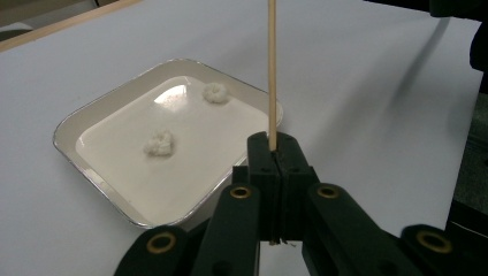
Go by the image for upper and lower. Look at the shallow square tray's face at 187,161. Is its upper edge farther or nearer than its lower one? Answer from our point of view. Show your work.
Normal (right, down, forward): x=-0.03, y=-0.66, z=-0.75
Result: Farther
